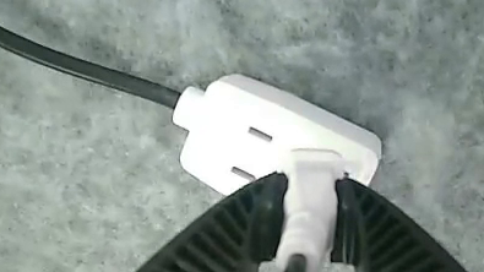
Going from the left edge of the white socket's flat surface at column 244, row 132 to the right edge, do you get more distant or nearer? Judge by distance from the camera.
Nearer.

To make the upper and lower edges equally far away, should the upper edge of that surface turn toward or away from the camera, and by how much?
Turn it 15° away from the camera.

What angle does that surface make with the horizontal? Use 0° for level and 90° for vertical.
3°.

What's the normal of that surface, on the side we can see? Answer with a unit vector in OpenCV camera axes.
[-0.34, 0.24, -0.91]

